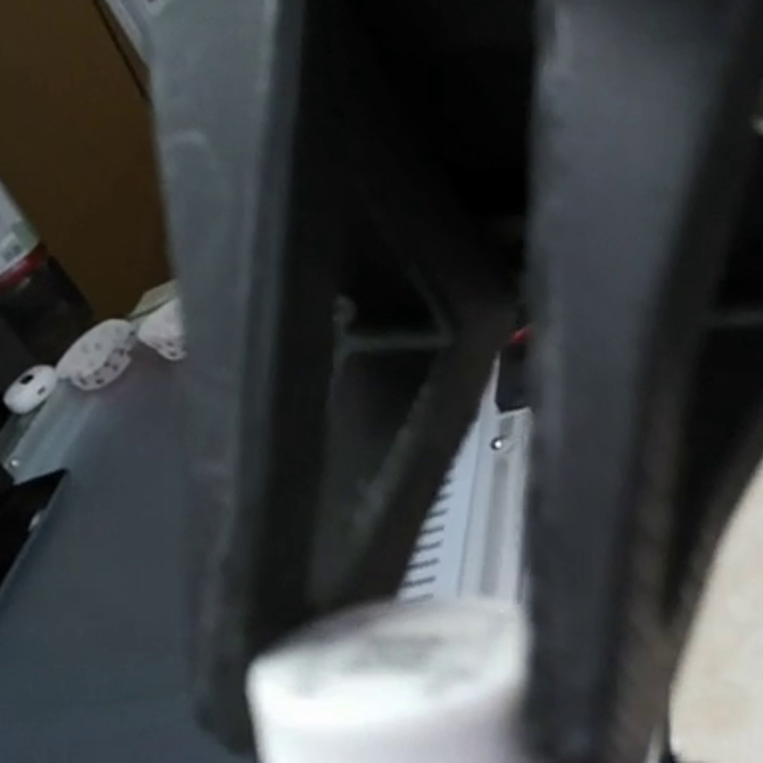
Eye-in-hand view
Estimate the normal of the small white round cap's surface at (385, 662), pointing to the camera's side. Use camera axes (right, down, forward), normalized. x=-0.19, y=-0.96, z=-0.21
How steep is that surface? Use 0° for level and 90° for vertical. 26 degrees
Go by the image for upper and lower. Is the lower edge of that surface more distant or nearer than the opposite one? Nearer
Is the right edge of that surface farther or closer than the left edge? Closer
